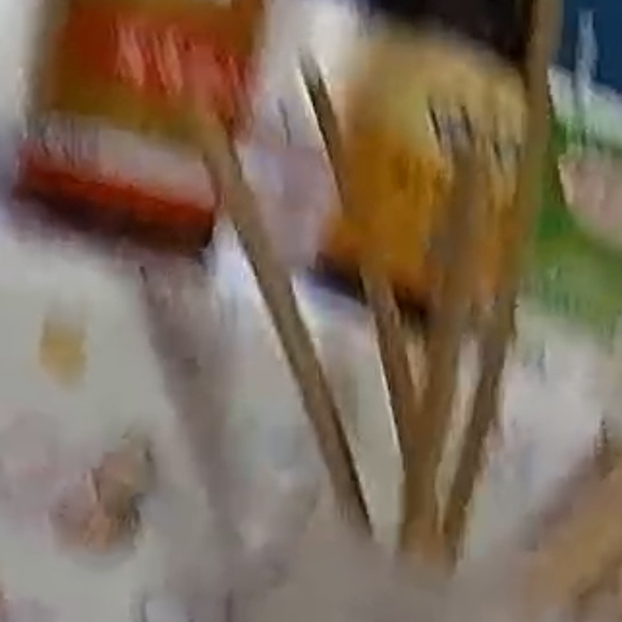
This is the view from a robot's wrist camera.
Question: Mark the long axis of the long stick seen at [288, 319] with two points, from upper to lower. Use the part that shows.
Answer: [197, 113] and [362, 533]

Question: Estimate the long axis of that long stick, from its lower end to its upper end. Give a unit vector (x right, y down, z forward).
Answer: [-0.28, -0.86, -0.42]

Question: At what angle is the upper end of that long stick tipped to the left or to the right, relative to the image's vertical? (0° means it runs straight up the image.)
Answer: 21° to the left.

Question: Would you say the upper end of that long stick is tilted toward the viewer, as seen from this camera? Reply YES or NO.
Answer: YES

